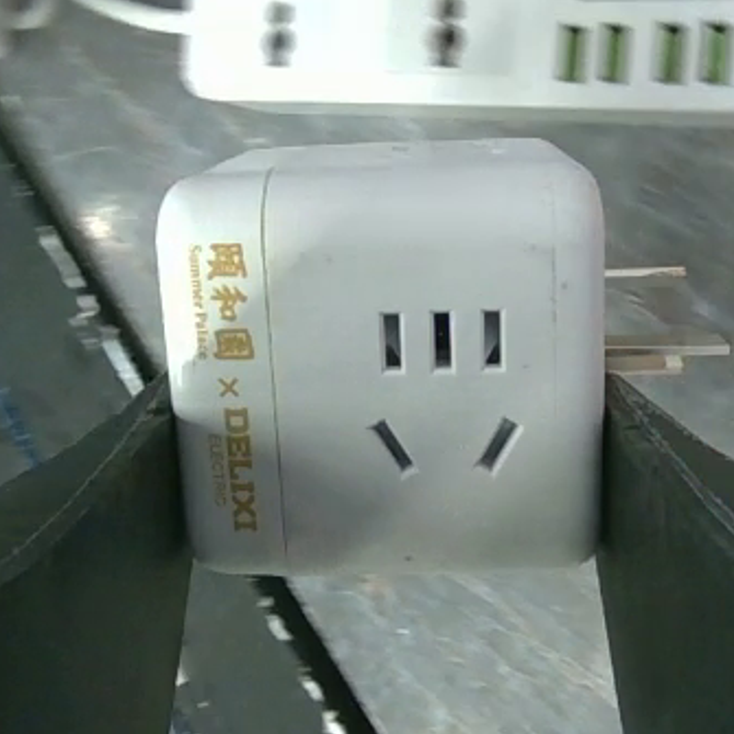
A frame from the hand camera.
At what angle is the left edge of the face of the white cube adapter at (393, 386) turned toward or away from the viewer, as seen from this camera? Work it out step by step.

Normal (right, down, forward): x=-0.10, y=0.30, z=-0.95
Result: away from the viewer by 4 degrees

